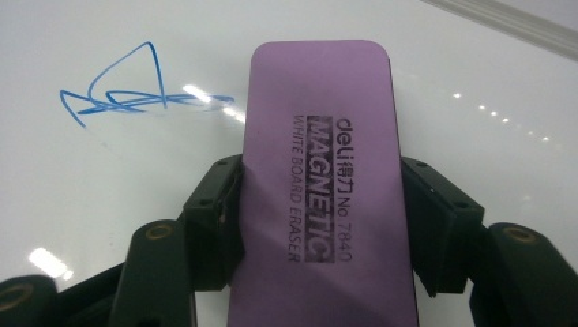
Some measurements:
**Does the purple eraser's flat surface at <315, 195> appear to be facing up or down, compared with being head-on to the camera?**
Up

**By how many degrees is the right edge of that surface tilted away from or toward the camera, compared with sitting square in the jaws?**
5 degrees toward the camera

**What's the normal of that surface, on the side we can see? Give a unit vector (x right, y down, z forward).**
[-0.08, -0.28, -0.96]

